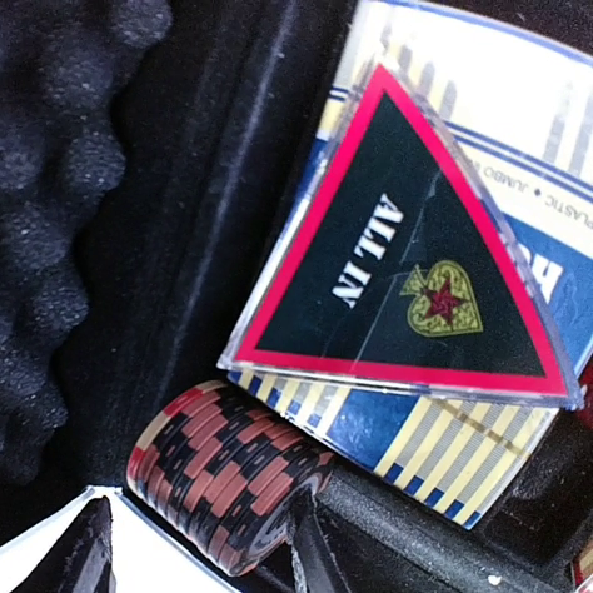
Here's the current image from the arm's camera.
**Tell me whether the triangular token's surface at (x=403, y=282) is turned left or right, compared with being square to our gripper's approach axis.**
Left.

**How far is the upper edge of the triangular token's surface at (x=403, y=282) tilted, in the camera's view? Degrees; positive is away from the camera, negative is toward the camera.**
-4

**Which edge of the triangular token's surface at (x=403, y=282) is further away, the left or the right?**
The left edge.

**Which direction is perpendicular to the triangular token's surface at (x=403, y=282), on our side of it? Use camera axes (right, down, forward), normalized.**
[-0.39, 0.10, -0.92]

